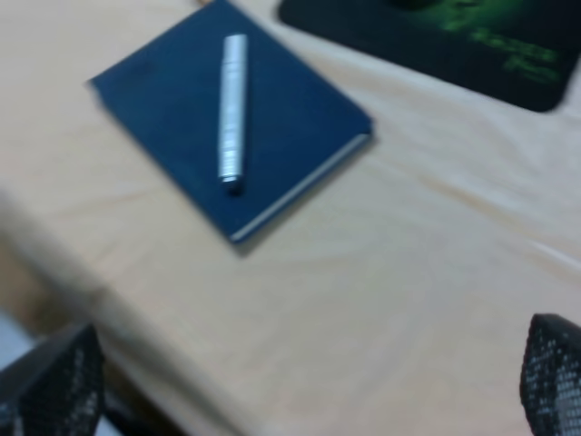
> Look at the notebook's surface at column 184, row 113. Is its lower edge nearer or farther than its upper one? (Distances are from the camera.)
nearer
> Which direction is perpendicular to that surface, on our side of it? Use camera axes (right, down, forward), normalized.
(-0.06, -0.46, -0.88)
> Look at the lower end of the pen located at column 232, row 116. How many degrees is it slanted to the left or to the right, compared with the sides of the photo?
2° to the left
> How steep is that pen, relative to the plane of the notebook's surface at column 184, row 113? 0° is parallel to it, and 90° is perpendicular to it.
2°
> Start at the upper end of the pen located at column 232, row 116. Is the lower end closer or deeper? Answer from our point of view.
closer
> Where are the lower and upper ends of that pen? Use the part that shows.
column 230, row 193 and column 235, row 34
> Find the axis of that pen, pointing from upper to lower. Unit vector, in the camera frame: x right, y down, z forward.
(0.02, 0.86, -0.50)
